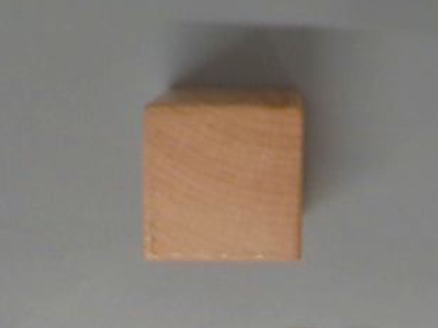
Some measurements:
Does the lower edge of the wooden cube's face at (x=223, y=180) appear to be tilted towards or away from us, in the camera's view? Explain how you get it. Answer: Normal (right, down, forward): (-0.09, 0.18, -0.98)
Result: Away.
